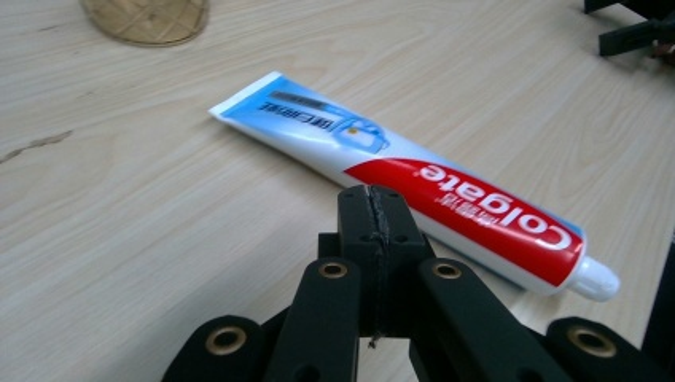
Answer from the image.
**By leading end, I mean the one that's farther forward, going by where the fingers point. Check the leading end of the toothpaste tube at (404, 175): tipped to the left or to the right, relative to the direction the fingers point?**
Left

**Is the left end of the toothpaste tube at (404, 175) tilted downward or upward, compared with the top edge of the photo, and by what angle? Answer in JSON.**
{"direction": "up", "degrees": 28}

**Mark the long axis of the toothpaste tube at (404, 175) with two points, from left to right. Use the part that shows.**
(224, 80) and (617, 288)

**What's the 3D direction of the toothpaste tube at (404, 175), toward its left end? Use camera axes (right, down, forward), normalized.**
x=-0.85, y=-0.48, z=0.22

